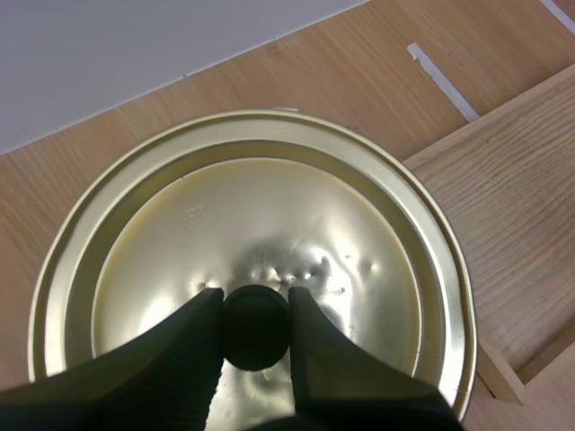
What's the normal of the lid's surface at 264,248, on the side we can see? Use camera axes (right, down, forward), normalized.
(0.03, -0.14, -0.99)
